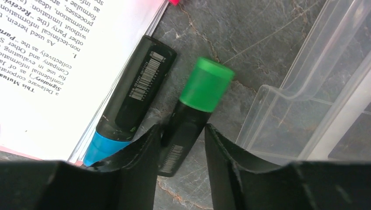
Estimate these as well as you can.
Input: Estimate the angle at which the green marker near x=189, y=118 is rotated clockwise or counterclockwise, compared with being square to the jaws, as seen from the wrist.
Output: 25° clockwise
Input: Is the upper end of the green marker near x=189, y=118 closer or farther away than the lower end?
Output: Closer
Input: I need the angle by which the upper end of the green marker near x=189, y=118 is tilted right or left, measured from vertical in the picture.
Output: 26° right
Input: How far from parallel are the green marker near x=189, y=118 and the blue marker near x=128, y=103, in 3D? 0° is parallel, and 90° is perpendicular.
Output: 8°
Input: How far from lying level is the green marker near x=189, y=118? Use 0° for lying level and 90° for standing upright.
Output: 1°
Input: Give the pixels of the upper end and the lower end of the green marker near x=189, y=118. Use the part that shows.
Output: x=217, y=62 and x=161, y=176
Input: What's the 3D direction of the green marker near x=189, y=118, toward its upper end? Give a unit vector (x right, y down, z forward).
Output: x=0.39, y=-0.84, z=-0.38
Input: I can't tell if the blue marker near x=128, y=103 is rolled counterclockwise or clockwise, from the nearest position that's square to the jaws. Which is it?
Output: Clockwise
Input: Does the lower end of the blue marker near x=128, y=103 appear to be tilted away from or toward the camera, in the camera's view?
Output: Away
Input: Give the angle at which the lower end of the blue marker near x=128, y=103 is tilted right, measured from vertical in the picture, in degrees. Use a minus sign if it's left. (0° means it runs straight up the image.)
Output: -27
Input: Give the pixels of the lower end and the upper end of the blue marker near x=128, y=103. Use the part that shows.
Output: x=95, y=169 and x=160, y=41
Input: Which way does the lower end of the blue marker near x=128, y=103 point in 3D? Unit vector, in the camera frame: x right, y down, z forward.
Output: x=-0.50, y=0.81, z=0.30
